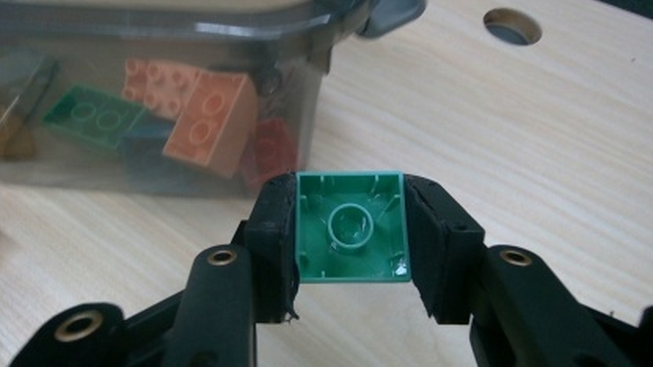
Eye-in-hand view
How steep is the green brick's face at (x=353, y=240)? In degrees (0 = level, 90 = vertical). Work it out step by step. Normal (right, down, forward): x=-0.02, y=-0.41, z=-0.91
Up: x=0.06, y=-0.47, z=-0.88
Result: 6 deg
